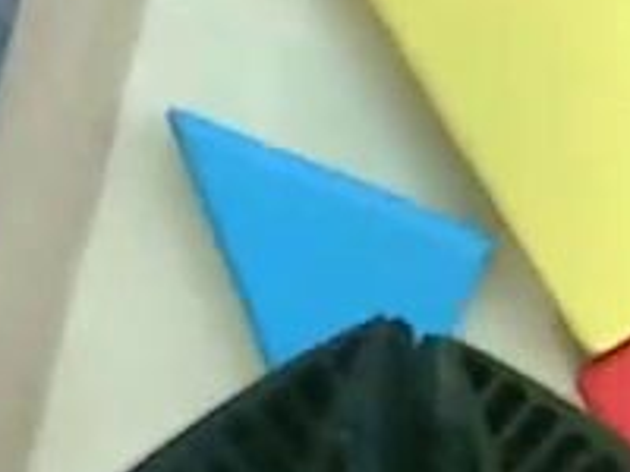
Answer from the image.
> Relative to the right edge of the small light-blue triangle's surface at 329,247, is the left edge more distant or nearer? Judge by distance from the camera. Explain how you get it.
Normal (right, down, forward): x=-0.27, y=0.06, z=-0.96
Result: More distant
